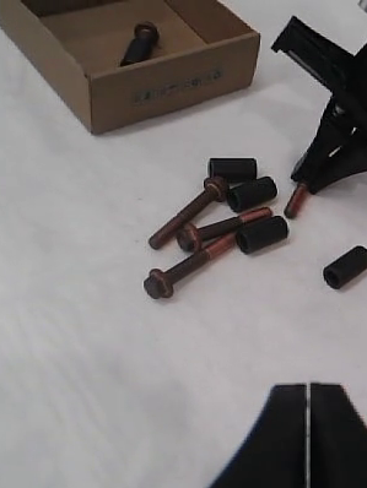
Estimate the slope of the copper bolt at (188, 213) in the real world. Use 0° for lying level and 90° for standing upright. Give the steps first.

Ends: right (225, 181); left (151, 246)
Axis, left to right (right, down, forward): (0.64, -0.61, 0.47)
Up: (0.08, -0.60, -0.80)
Result: 2°.

